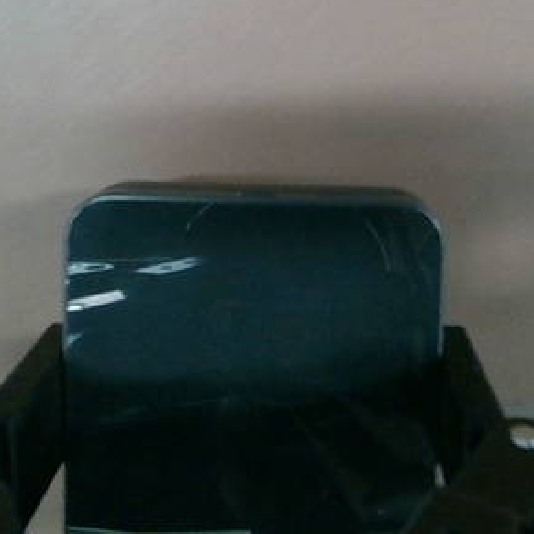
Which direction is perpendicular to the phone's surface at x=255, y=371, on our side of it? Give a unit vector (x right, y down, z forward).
x=-0.04, y=0.23, z=-0.97
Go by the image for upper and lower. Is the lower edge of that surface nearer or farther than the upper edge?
Farther
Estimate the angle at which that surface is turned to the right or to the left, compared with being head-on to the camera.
3° left
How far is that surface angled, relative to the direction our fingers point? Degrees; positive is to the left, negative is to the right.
-1
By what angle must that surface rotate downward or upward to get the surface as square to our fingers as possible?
Turn it 7° down
